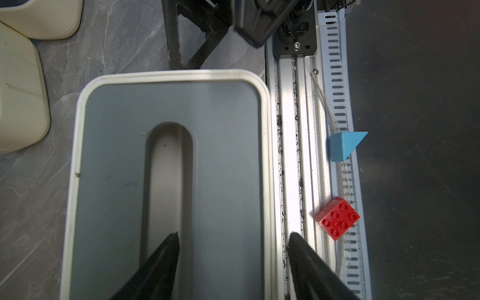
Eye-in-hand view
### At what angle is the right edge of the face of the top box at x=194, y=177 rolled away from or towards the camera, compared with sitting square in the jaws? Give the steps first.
Normal (right, down, forward): x=-0.01, y=-0.15, z=-0.99
Line between the fingertips: x=1.00, y=0.00, z=0.03
Result: 2° towards.

